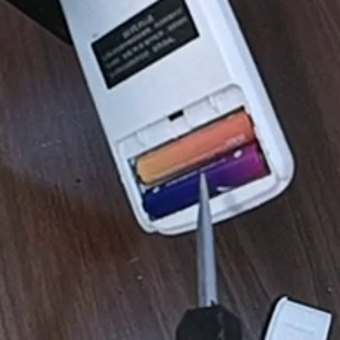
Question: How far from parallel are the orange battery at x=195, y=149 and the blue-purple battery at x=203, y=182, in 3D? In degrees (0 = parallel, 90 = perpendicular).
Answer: 1 degree.

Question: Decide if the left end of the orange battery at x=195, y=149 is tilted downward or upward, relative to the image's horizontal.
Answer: Down.

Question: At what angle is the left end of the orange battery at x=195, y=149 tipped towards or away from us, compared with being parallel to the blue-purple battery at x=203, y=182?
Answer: 0 degrees.

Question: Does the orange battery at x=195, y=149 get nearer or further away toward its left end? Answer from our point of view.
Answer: Further away.

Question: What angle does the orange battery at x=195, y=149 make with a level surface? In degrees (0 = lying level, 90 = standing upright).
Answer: 46 degrees.

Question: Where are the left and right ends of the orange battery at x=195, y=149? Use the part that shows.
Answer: x=137, y=174 and x=253, y=124

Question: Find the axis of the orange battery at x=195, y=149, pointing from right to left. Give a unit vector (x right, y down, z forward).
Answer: (-0.80, 0.34, 0.49)

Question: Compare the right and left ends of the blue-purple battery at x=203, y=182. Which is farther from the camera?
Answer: Left.

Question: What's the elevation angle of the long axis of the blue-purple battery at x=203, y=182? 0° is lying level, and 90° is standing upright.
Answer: 46 degrees.

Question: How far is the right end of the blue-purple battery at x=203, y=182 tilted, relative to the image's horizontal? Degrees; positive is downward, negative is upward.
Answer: -22

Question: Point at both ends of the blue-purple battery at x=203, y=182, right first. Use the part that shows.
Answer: x=263, y=158 and x=144, y=207

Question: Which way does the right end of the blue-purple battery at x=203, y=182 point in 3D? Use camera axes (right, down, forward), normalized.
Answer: (0.79, -0.35, -0.50)

